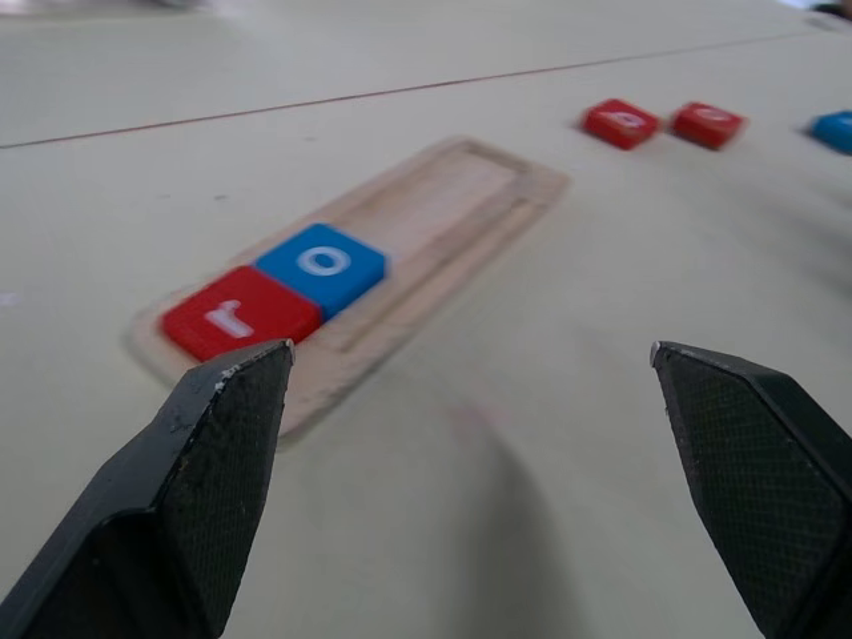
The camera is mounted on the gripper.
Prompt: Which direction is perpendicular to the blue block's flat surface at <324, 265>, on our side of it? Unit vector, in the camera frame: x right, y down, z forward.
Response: (0.16, -0.69, -0.71)

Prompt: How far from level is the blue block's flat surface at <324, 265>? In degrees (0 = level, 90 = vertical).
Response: 2°

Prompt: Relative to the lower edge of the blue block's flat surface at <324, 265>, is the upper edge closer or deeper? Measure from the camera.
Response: deeper

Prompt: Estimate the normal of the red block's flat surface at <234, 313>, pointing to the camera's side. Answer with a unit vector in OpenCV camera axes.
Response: (0.09, -0.66, -0.75)

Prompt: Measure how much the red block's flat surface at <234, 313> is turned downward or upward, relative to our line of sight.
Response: up by 42°

